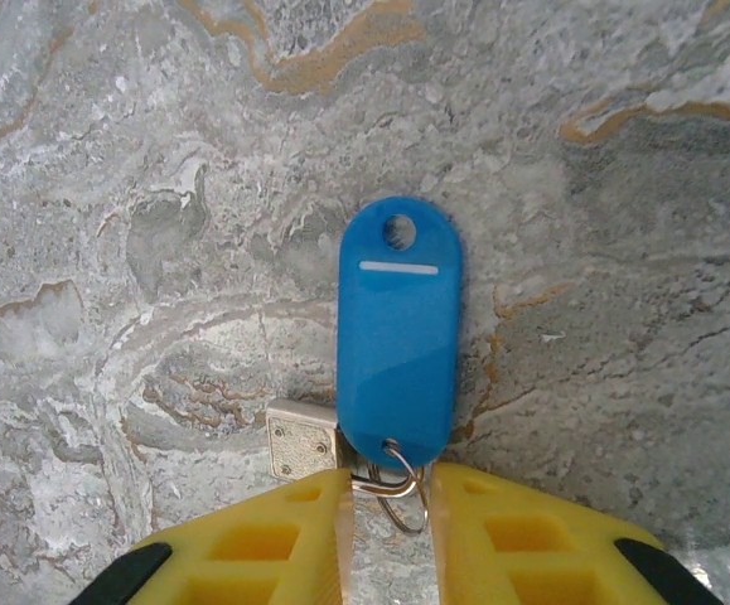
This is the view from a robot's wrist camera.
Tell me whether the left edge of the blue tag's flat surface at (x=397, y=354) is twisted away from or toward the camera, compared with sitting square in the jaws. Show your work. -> Normal (right, down, forward): [-0.35, 0.21, -0.91]
Line between the fingertips: [1.00, -0.02, -0.05]
Result: Away from the camera.
